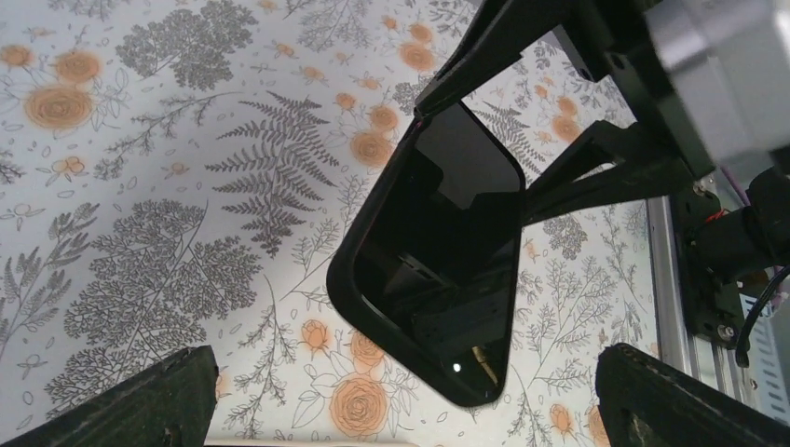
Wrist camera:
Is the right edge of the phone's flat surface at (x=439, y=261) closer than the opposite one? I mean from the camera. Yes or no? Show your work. Normal (right, down, forward): [0.63, -0.45, -0.63]
Result: No
